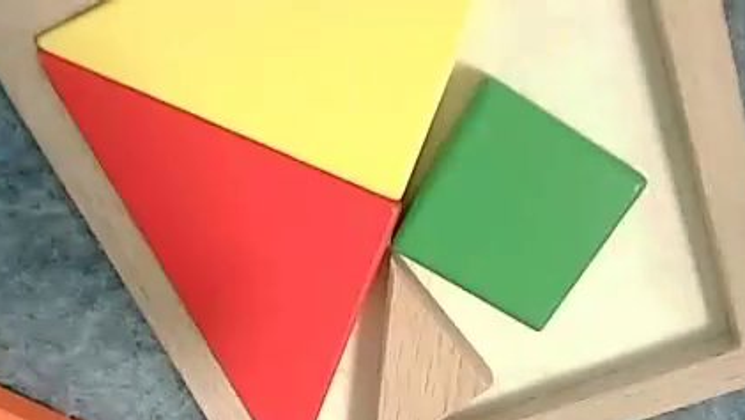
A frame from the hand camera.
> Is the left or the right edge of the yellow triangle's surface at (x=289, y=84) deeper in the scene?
Left
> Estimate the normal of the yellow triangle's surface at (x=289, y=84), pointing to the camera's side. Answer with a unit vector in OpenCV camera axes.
(-0.14, 0.25, -0.96)
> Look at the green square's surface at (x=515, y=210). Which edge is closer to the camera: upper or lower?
Upper
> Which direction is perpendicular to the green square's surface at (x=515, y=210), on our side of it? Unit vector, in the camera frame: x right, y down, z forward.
(-0.11, 0.27, -0.96)
